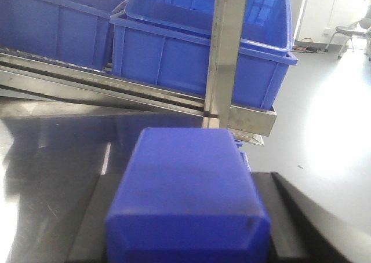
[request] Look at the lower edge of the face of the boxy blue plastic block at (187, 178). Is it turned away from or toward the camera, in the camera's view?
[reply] Toward
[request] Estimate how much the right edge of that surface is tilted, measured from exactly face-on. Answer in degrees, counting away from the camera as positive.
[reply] -2
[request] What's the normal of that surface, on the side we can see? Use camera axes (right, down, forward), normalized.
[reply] (-0.02, -0.91, -0.42)
